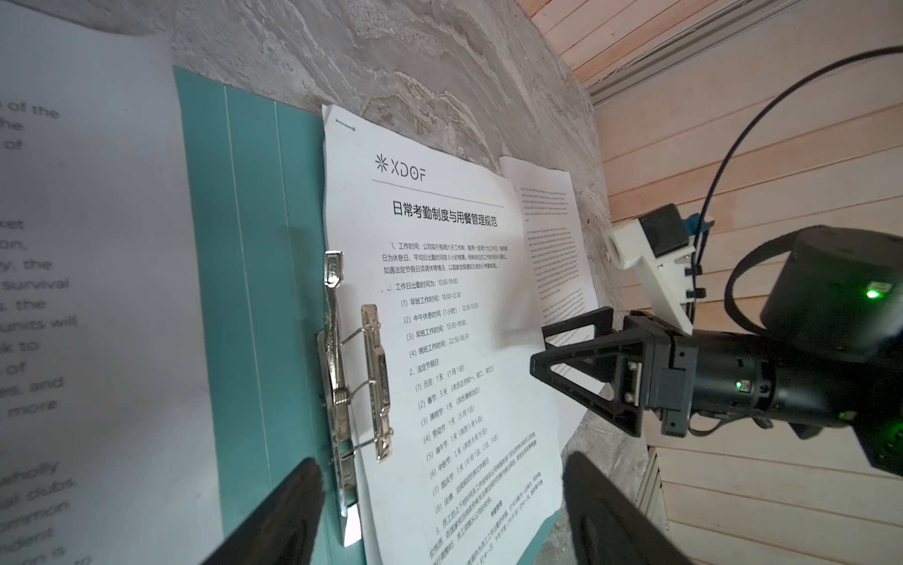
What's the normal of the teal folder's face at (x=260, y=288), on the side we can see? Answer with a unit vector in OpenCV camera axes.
x=0.76, y=-0.15, z=-0.64
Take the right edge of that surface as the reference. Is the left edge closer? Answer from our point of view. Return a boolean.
true
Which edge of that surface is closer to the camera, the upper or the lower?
the lower edge
